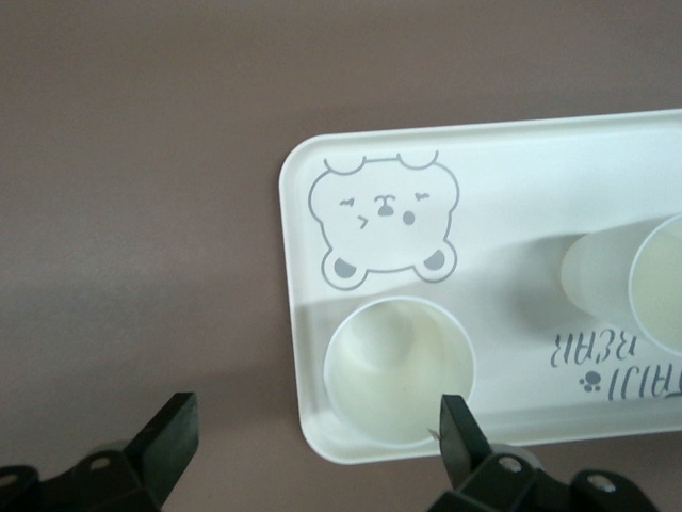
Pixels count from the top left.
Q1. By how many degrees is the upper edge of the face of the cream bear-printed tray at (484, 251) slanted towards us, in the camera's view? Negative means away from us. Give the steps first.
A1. Normal (right, down, forward): [0.03, 0.04, -1.00]
Result: 2

